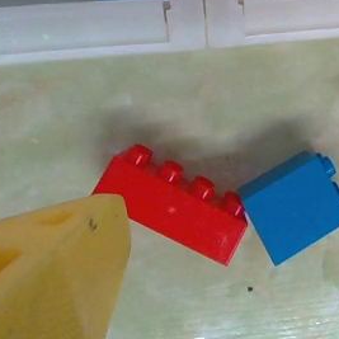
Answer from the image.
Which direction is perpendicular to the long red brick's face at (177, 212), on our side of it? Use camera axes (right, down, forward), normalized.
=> [-0.08, 0.09, -0.99]
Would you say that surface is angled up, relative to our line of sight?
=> Nope.
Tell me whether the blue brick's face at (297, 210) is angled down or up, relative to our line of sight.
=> Down.
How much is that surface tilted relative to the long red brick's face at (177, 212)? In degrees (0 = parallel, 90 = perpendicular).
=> 2°.
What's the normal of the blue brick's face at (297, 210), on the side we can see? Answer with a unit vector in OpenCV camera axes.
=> [-0.08, 0.12, -0.99]
